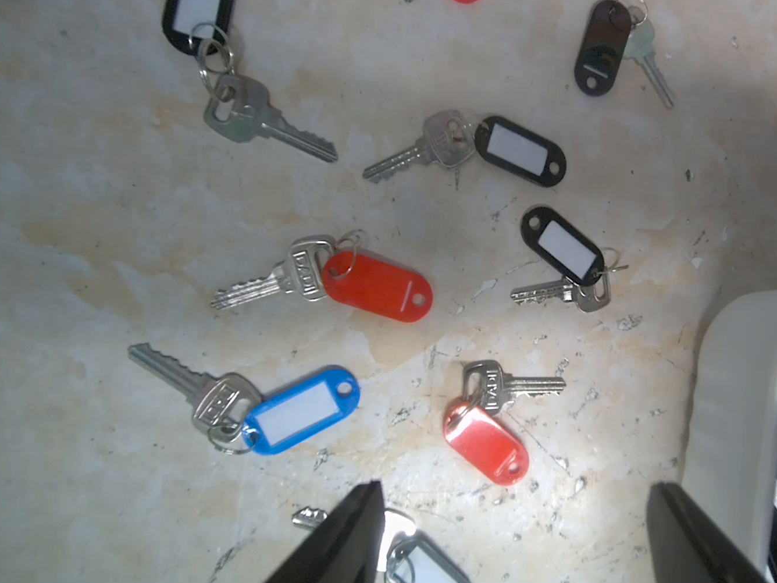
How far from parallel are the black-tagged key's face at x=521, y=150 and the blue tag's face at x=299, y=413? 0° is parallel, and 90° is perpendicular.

1°.

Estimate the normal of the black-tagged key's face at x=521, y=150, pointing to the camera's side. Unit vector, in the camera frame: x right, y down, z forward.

[-0.07, 0.00, -1.00]

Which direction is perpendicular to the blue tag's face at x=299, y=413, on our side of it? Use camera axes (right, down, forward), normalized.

[-0.09, 0.02, -1.00]

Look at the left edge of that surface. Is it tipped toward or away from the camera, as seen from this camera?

Away.

